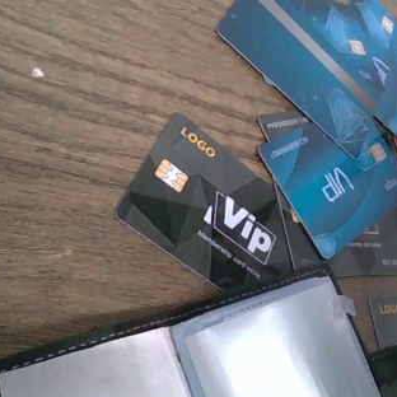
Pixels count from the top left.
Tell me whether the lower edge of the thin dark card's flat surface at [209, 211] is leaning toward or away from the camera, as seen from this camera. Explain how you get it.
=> Normal (right, down, forward): x=0.49, y=-0.41, z=-0.77
Result: Toward the camera.
